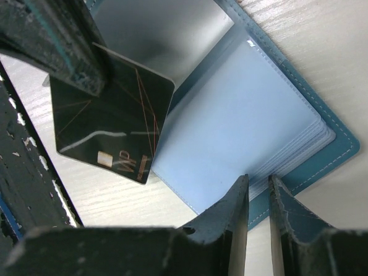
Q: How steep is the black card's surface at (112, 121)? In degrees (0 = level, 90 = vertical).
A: 29 degrees
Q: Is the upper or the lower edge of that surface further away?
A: The lower edge
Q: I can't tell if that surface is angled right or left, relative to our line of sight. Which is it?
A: Left
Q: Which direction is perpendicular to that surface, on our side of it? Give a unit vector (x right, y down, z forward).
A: [-0.25, 0.64, -0.73]
